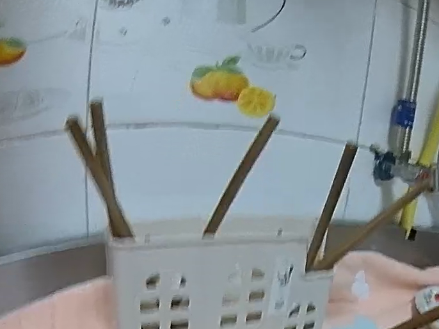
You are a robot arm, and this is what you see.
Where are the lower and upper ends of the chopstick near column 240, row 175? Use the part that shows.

column 207, row 236 and column 275, row 116

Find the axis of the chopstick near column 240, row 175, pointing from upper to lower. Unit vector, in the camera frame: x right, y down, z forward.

(-0.41, 0.84, 0.35)

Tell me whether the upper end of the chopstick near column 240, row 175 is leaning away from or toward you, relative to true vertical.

Toward me.

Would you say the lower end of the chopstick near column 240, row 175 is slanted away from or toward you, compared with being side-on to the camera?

Away from me.

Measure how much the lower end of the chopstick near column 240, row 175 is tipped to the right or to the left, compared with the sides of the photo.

To the left by 30 degrees.

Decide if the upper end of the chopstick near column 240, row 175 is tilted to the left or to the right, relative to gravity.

To the right.

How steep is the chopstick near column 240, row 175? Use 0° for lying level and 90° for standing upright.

64 degrees.

